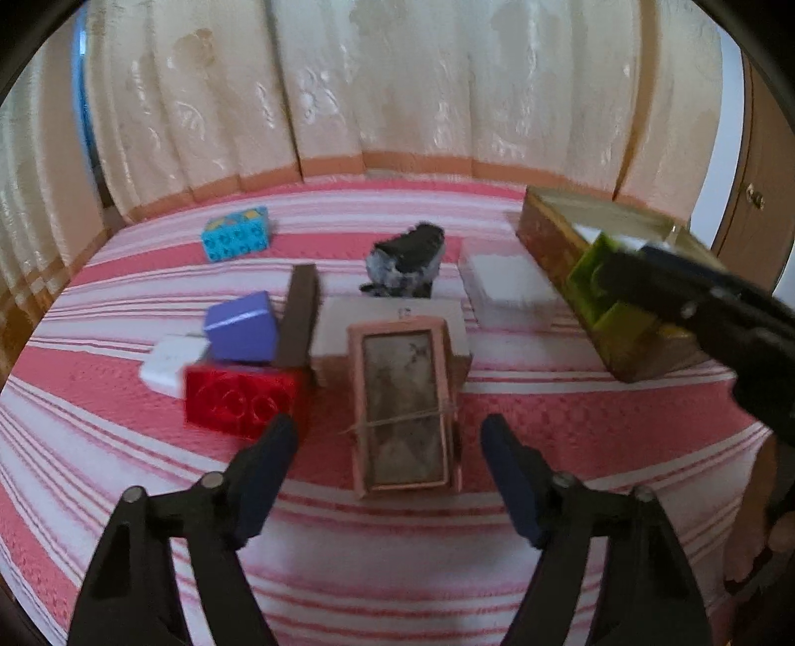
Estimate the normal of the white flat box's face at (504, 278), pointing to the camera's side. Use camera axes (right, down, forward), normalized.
[-0.01, -0.72, -0.69]
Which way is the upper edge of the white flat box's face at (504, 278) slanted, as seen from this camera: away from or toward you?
away
